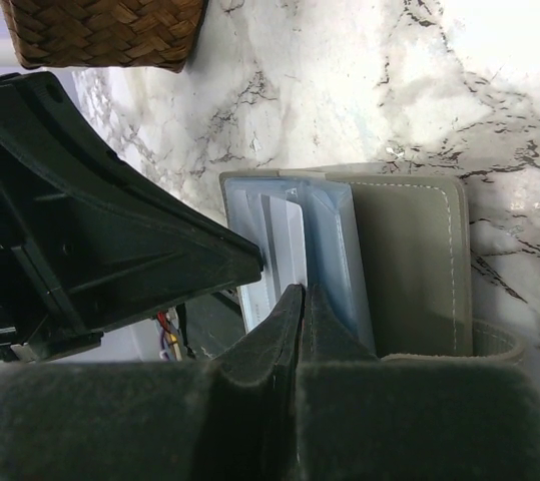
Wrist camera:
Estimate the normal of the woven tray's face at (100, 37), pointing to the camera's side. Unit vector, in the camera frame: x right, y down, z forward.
x=0.33, y=0.93, z=-0.15
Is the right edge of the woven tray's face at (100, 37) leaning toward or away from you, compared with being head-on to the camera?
away
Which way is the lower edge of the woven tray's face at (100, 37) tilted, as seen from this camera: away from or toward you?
away
